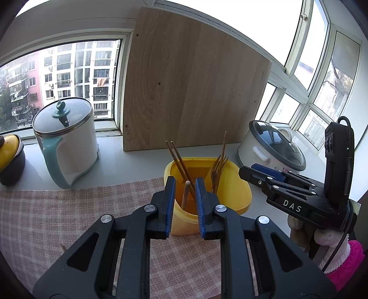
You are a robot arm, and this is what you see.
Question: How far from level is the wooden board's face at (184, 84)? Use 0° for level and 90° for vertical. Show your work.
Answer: Normal (right, down, forward): [0.42, 0.55, -0.72]
Up: [0.27, -0.74, -0.62]
Result: 81 deg.

